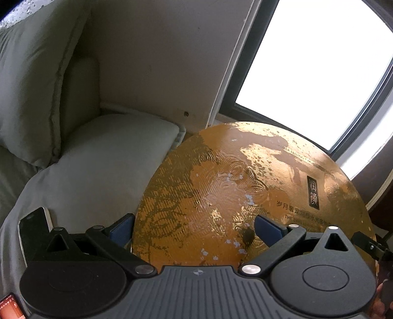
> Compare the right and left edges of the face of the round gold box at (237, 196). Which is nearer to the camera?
Left
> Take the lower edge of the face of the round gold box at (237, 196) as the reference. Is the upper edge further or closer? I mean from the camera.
Further
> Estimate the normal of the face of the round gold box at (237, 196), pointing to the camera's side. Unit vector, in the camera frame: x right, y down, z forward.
x=0.20, y=-0.56, z=-0.81
